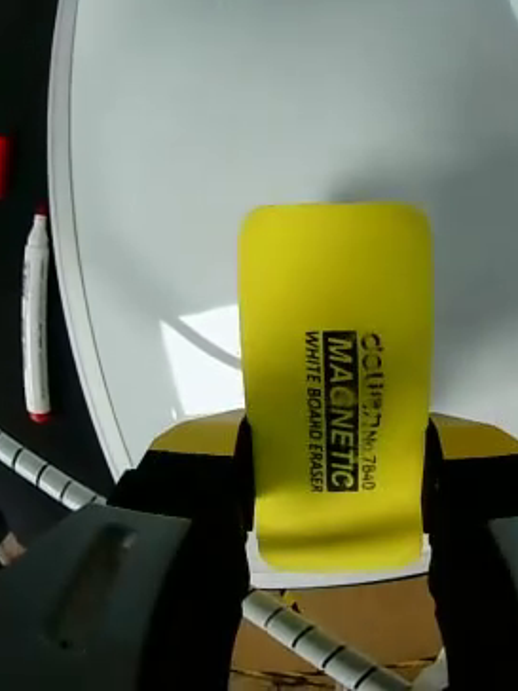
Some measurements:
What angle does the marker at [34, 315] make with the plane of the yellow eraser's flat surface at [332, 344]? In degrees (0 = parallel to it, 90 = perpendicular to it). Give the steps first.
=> Ends: upper [42, 209]; lower [39, 422]
Axis, lower to upper (right, down, forward): (0.11, -0.96, -0.25)
Other normal: (-0.20, 0.11, -0.97)
Result: 7°.
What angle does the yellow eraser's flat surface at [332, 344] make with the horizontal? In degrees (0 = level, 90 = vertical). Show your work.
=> Normal (right, down, forward): (-0.20, 0.11, -0.97)
Up: (-0.21, 0.24, -0.95)
Result: 8°.
